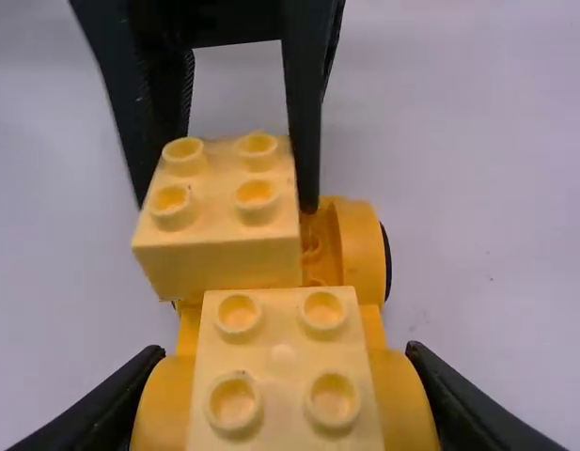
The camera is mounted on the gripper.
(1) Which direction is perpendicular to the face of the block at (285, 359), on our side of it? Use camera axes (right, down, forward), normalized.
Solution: (-0.01, -0.67, -0.74)
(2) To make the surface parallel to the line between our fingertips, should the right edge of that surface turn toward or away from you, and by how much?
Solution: turn it 1° away from me
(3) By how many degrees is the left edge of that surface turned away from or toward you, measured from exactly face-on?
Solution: 1° away from me
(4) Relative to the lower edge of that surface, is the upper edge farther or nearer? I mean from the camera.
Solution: farther
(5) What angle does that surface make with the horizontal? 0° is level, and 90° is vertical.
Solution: 1°
